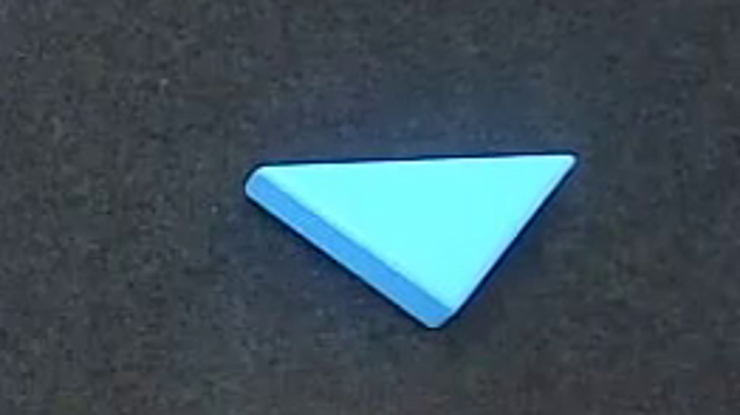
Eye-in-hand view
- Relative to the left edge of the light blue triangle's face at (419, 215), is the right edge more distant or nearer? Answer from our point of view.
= more distant
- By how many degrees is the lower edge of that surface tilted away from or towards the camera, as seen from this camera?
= 30° towards
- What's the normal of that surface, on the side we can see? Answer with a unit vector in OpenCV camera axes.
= x=0.31, y=-0.47, z=-0.82
